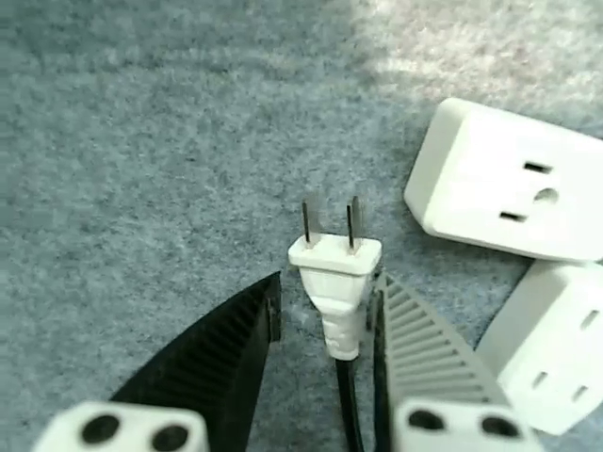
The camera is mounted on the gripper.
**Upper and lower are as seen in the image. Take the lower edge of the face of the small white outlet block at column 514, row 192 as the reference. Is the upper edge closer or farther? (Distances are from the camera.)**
closer

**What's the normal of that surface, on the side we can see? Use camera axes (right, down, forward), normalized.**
[-0.03, 0.38, -0.93]

